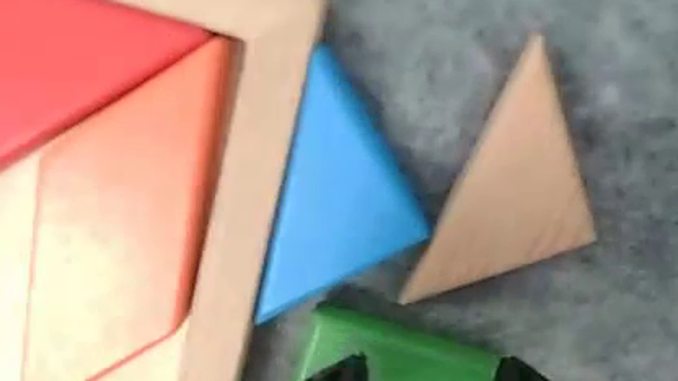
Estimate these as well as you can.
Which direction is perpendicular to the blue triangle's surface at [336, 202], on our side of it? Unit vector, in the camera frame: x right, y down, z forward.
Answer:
x=-0.11, y=0.21, z=-0.97
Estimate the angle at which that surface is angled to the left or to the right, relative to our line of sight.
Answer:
7° left
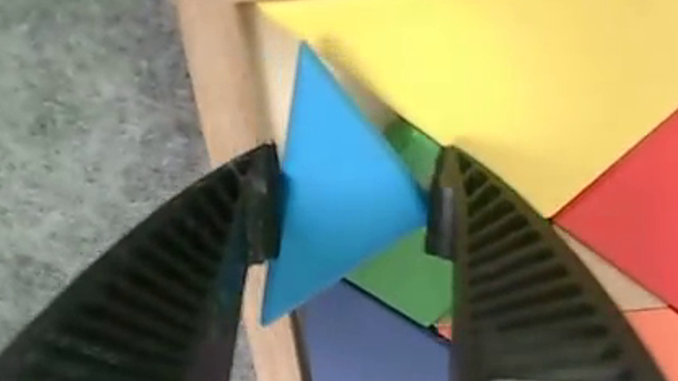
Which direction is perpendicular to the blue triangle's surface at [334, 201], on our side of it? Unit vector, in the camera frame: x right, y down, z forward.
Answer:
x=-0.14, y=0.35, z=-0.92
